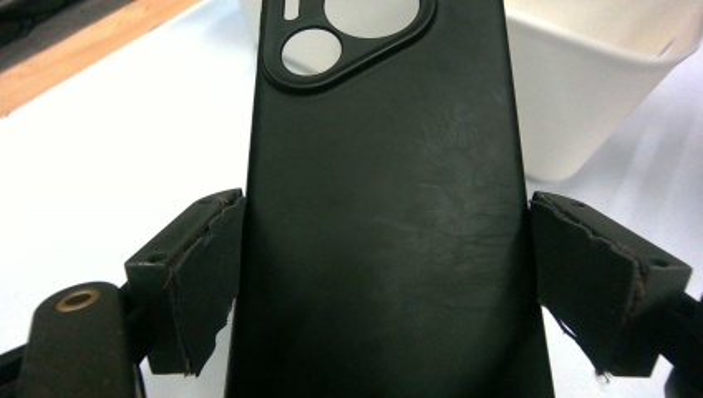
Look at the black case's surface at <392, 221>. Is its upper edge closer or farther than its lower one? Farther.
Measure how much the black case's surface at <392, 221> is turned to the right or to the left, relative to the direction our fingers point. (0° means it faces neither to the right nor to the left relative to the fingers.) 1 deg right.
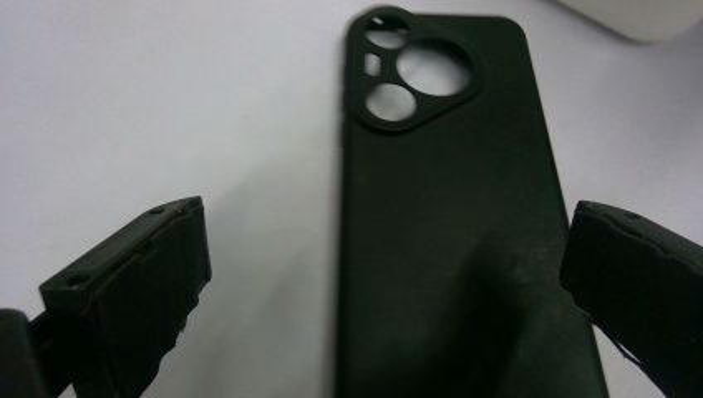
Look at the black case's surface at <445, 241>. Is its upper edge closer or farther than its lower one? Farther.
